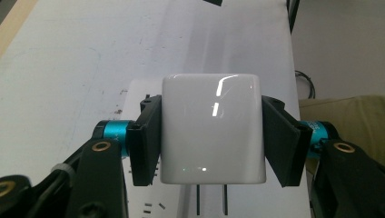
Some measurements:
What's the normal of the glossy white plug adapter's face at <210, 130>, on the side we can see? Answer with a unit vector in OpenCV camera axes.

[-0.01, -0.17, -0.99]

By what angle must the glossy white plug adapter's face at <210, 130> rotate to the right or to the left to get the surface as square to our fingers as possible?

turn it right by 1 degree

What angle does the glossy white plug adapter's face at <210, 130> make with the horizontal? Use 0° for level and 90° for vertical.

16 degrees

